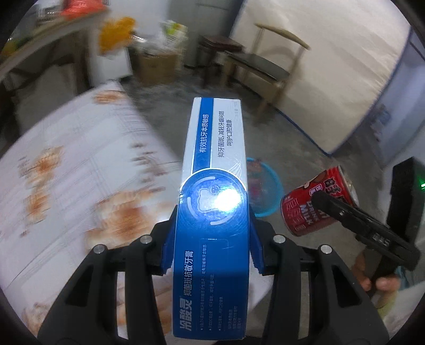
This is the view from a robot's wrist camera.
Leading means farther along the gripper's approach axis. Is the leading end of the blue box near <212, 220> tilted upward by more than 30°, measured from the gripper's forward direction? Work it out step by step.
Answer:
Ends: upper <213, 97>; lower <211, 340>
Axis, lower to upper (right, down, forward): x=0.01, y=-0.89, z=0.45
Fingers: x=-0.01, y=-0.28, z=0.96
Result: yep
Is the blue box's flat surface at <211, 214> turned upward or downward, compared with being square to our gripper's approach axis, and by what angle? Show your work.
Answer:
Normal (right, down, forward): x=0.01, y=-0.45, z=-0.89
Fingers: x=-0.01, y=-0.28, z=0.96
Result: 43° up
